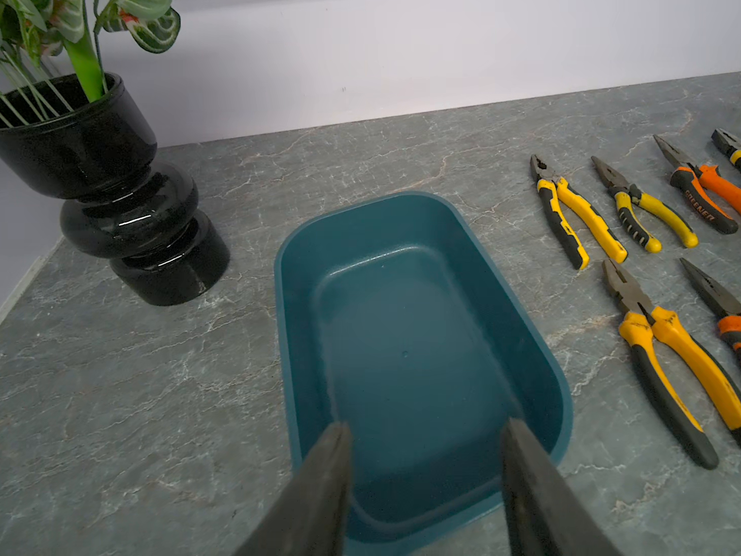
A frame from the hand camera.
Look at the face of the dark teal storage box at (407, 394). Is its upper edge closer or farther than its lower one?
Farther.
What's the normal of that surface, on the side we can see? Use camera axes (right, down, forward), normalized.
x=-0.16, y=-0.62, z=-0.77
